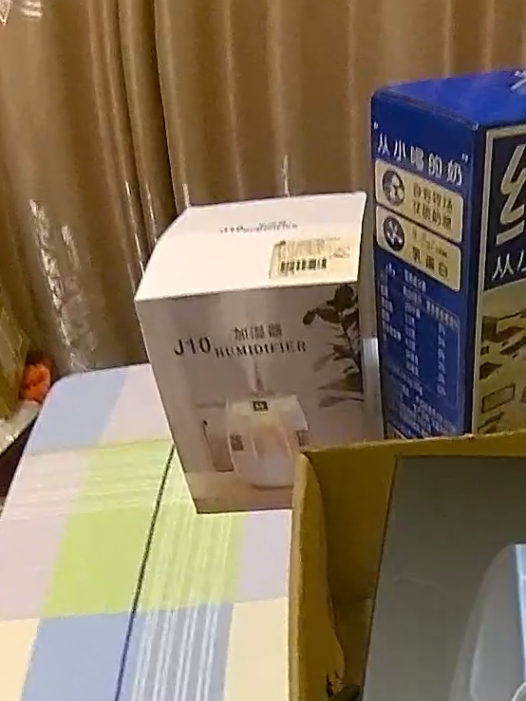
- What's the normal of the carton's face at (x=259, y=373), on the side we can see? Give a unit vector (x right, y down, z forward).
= x=-0.13, y=0.56, z=-0.82
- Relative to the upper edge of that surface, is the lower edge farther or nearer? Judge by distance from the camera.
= Farther
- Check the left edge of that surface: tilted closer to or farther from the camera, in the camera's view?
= Farther
